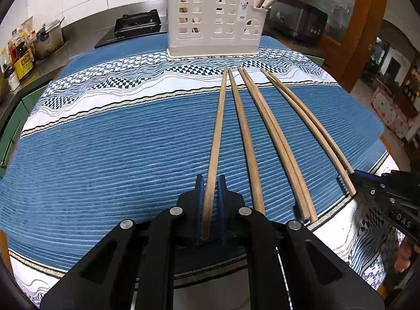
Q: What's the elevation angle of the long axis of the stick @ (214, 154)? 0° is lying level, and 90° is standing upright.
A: 0°
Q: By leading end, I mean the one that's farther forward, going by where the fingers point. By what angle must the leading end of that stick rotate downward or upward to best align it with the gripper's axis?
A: Turn it 36° downward
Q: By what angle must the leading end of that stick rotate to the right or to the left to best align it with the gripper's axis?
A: Turn it 9° to the left
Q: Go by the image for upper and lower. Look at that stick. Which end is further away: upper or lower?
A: The upper end
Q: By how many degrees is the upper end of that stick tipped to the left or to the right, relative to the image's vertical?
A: 7° to the right
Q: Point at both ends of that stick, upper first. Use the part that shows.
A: (225, 67) and (203, 239)
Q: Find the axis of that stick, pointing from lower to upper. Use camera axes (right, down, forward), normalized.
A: x=0.13, y=-0.83, z=0.54
